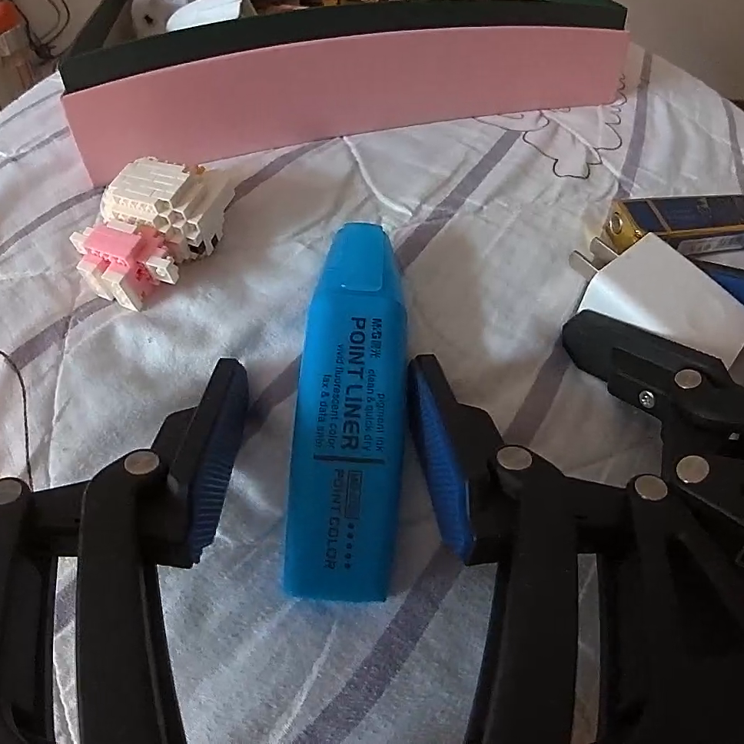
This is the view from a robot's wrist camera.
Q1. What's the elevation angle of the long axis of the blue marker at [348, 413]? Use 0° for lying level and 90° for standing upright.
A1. 8°

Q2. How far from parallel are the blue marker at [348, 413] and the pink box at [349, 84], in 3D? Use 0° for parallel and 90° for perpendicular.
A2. 70°

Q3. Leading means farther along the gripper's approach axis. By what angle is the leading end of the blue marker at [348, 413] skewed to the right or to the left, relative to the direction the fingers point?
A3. 6° right

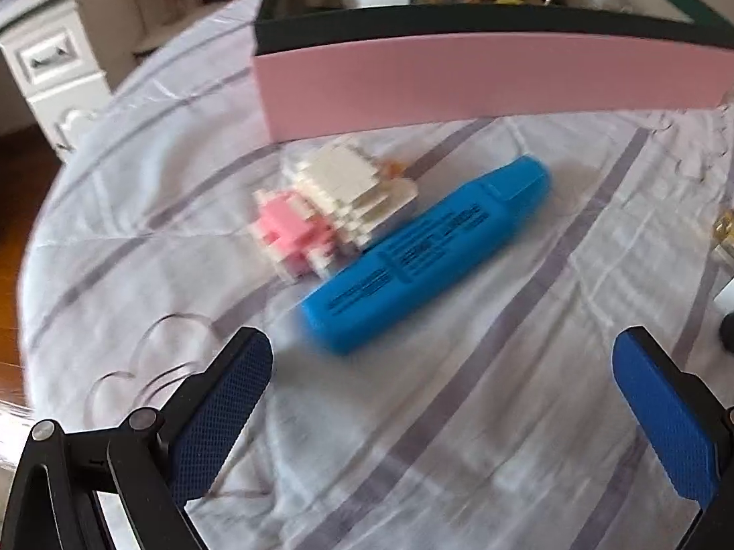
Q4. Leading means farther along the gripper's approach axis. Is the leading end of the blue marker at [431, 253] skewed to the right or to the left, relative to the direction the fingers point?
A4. right

